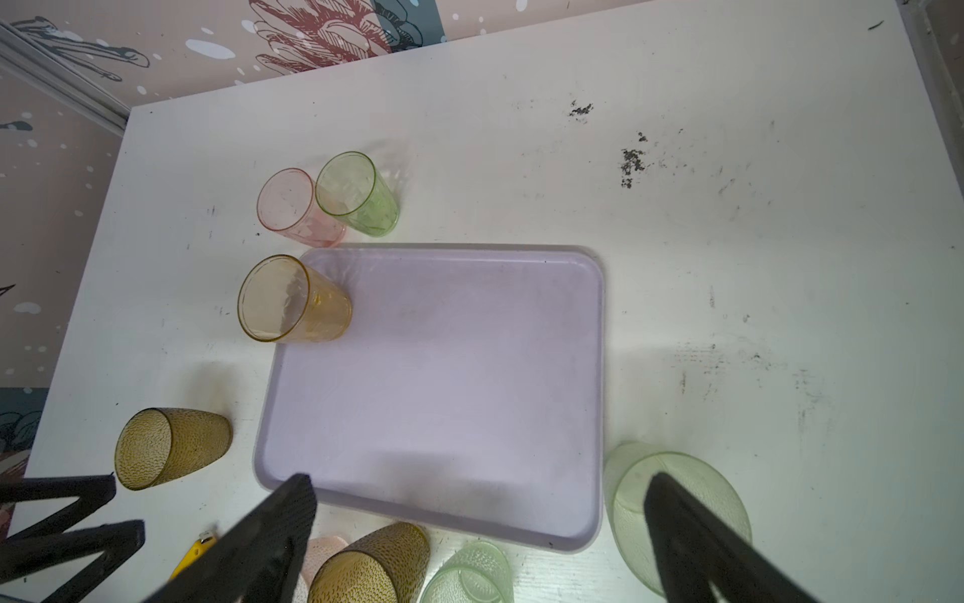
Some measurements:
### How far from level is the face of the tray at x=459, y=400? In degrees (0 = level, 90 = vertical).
0°

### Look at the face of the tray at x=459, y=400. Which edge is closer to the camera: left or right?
right

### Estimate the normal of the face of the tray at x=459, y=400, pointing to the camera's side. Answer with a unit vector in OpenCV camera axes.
[-0.21, -0.23, -0.95]

